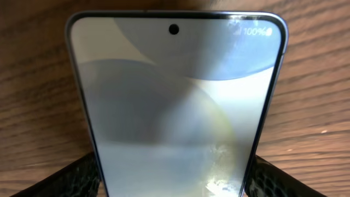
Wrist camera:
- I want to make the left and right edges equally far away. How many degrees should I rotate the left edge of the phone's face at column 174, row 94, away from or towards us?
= Turn it 2° towards us.
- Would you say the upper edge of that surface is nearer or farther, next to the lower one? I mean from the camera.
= Nearer.
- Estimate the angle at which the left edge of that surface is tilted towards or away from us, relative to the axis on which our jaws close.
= 1° away.
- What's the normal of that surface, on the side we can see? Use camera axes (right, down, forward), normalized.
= x=-0.03, y=0.43, z=-0.90
